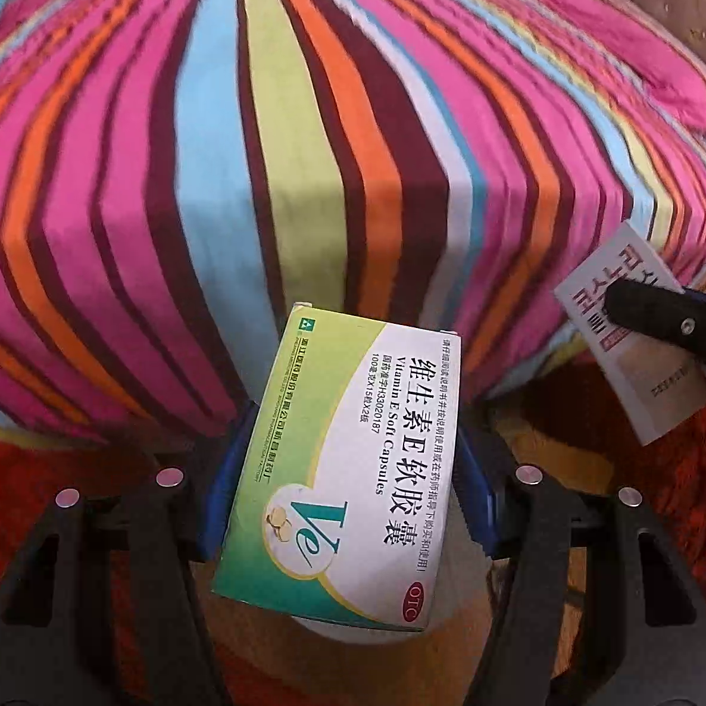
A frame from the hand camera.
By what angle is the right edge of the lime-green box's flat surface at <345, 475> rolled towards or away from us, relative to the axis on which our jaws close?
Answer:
1 degree away
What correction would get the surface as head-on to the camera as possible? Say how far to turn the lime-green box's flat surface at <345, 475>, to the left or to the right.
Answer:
turn it 1 degree left
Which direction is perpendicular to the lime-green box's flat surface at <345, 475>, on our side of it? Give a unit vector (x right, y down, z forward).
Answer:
[0.04, -0.42, -0.91]
